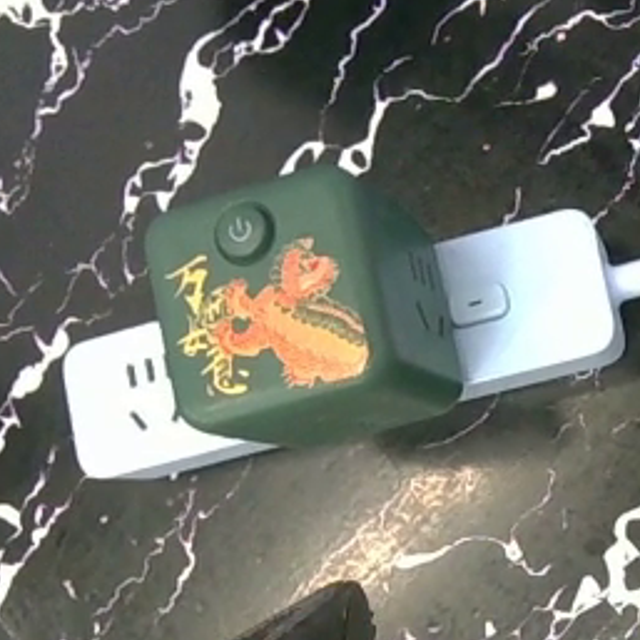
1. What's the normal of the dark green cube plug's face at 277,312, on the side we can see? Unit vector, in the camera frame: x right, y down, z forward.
[-0.44, -0.20, -0.87]
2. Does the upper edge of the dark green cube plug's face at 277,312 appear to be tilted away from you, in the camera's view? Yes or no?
Yes
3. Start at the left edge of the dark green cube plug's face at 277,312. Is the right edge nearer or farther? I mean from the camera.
Nearer
